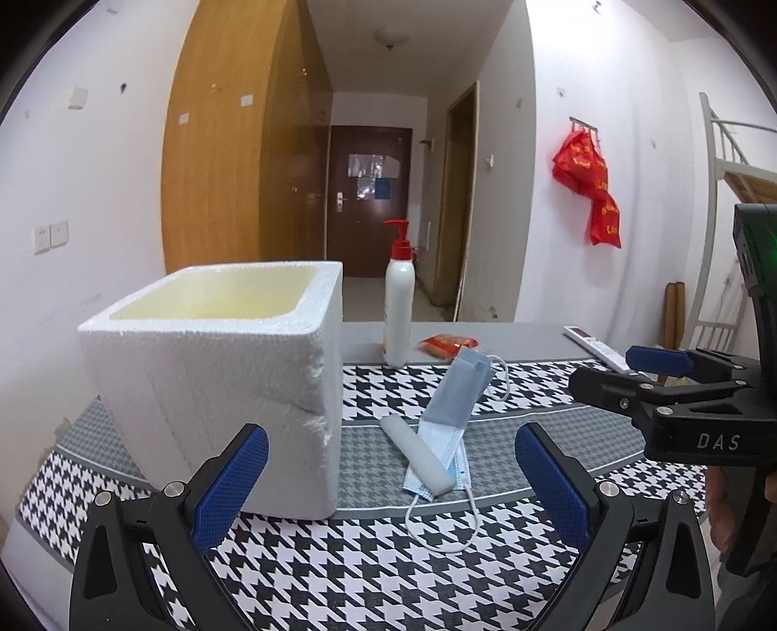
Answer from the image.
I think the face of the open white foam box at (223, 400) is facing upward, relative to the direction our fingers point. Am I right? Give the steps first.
Normal (right, down, forward): x=0.10, y=0.35, z=-0.93
Fingers: x=0.00, y=-0.19, z=0.98
Result: no
